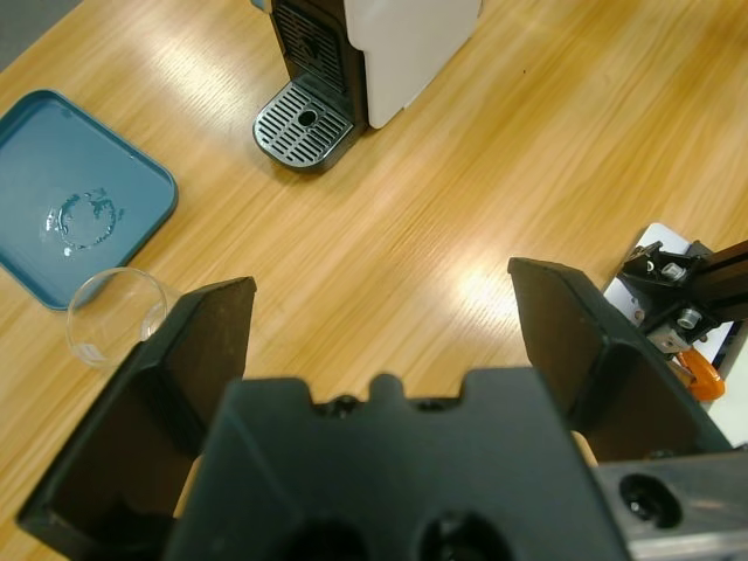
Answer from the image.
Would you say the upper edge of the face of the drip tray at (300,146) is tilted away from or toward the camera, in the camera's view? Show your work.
Normal (right, down, forward): (-0.02, -0.25, -0.97)
Result: Away from the camera.

